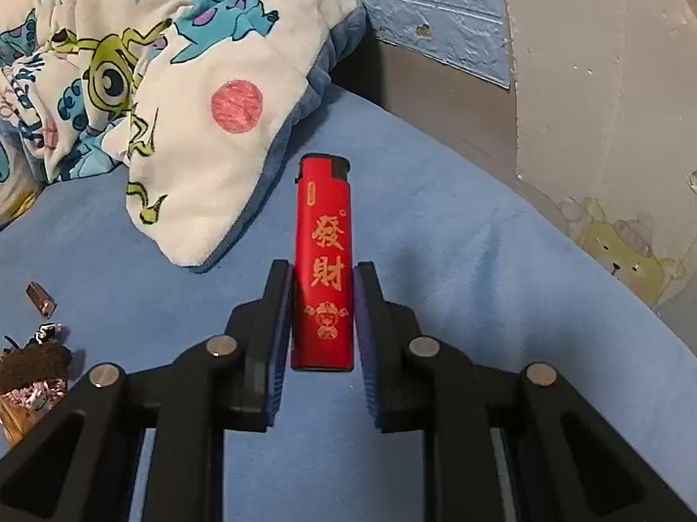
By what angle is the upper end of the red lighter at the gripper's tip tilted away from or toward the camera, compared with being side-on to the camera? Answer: 28° away
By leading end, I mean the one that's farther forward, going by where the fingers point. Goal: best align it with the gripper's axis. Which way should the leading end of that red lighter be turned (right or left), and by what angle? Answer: 0°
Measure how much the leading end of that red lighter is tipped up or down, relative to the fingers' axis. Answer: 36° up
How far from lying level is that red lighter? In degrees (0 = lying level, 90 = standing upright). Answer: 10°
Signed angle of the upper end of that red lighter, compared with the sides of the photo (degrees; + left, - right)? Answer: 0
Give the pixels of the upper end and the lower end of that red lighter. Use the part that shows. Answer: (324, 154) and (324, 371)
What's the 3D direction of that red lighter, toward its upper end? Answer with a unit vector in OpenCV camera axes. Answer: (-0.03, -0.90, 0.43)
